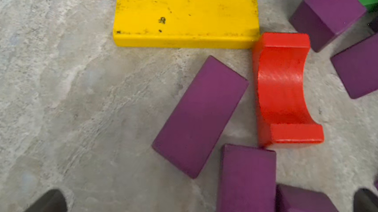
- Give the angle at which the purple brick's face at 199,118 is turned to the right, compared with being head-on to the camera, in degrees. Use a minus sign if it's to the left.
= 4
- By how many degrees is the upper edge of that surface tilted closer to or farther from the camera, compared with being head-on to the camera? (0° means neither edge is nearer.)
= 8 degrees farther from the camera
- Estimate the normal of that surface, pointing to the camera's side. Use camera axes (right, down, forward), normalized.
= (0.03, -0.17, -0.98)
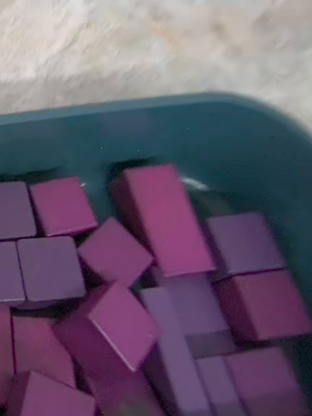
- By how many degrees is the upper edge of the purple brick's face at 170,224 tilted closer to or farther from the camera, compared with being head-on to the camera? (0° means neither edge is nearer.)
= 22 degrees farther from the camera
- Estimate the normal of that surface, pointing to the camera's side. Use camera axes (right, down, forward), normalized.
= (0.45, -0.35, -0.82)
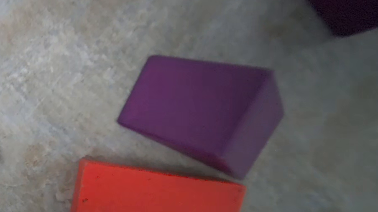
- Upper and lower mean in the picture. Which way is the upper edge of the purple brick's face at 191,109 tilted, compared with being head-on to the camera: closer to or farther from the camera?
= farther from the camera
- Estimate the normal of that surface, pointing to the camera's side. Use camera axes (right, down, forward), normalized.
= (-0.18, -0.31, -0.93)
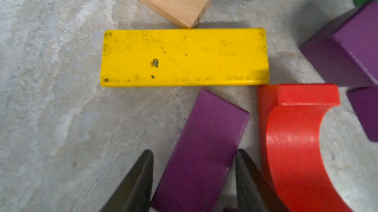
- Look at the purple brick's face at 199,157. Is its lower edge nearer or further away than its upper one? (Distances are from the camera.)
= further away
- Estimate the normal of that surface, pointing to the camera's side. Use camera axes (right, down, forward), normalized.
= (-0.05, 0.09, -0.99)
